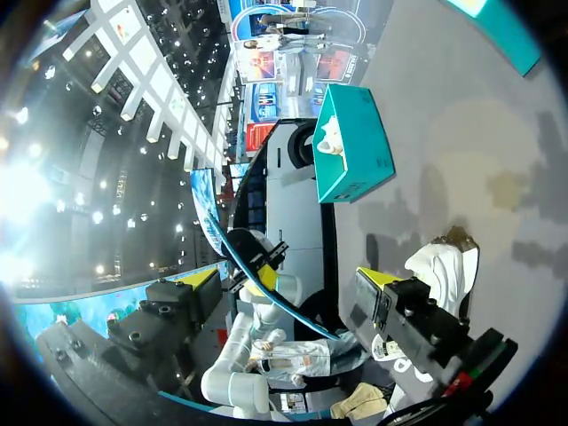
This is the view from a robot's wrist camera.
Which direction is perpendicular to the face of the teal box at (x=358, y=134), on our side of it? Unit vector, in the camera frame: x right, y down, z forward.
x=0.03, y=-0.14, z=-0.99

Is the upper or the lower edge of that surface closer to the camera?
the lower edge

